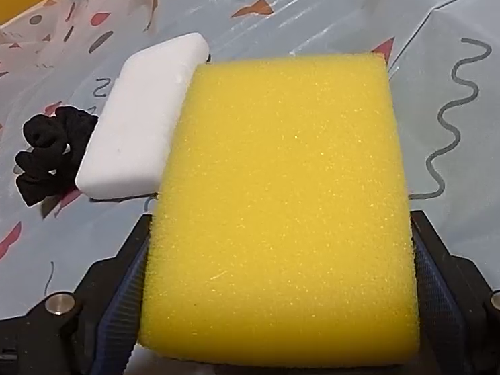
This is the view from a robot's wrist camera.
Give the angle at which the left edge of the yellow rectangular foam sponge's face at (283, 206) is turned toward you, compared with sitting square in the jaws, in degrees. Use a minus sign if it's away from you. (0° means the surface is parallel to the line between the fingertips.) -7
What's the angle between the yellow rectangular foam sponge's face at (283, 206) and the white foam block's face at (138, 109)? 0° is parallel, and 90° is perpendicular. 13°
